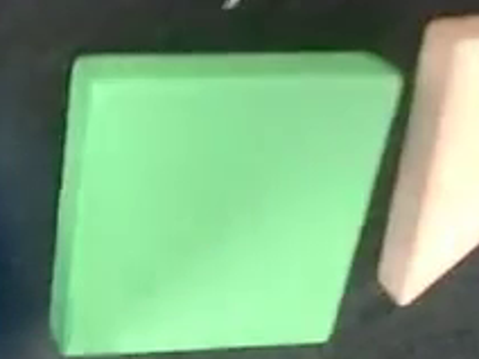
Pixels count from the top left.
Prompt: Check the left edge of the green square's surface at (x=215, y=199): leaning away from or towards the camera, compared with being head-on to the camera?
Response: Towards the camera

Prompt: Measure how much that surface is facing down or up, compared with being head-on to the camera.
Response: Down by 30 degrees

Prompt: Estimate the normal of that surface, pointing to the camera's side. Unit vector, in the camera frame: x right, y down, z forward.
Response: (0.38, 0.46, -0.80)

